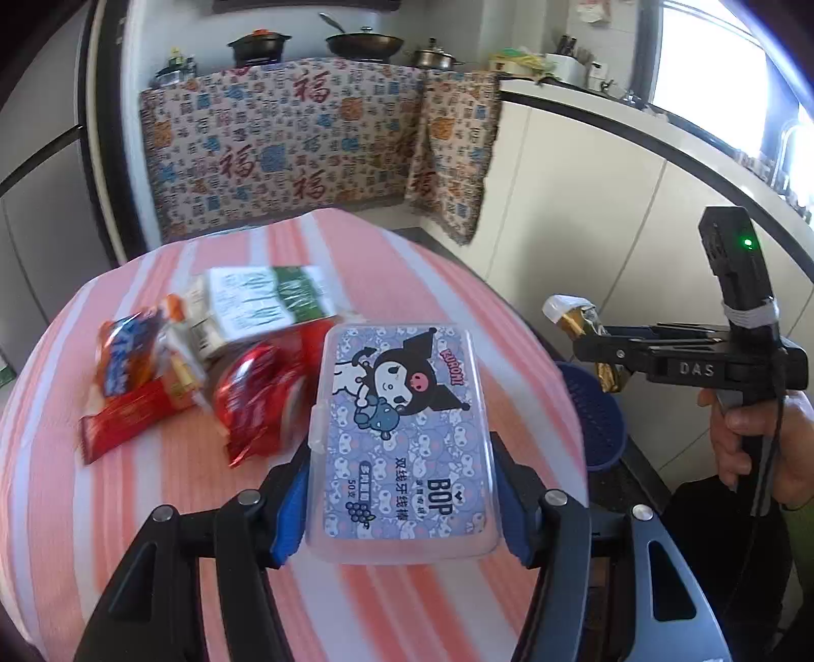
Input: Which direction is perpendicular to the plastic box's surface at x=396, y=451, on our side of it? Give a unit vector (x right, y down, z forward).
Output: [0.01, -0.60, -0.80]
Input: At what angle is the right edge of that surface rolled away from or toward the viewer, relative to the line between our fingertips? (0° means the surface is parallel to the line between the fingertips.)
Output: 1° toward the viewer.
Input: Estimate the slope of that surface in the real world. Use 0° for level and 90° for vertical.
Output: 12°.
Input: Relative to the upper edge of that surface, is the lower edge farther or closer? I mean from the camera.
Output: Closer.
